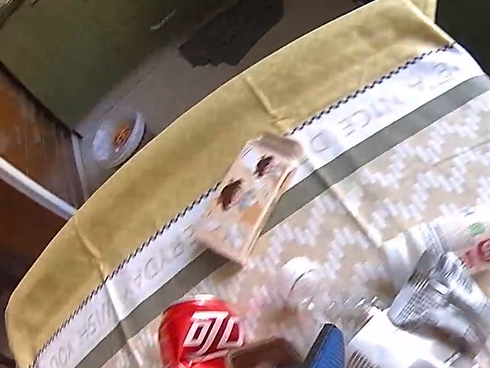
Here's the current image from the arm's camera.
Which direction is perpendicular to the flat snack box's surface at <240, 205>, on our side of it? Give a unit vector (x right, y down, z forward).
x=-0.40, y=-0.43, z=-0.81
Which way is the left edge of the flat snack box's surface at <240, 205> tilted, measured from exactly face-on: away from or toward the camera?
away
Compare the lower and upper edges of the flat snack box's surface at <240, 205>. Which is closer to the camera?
lower
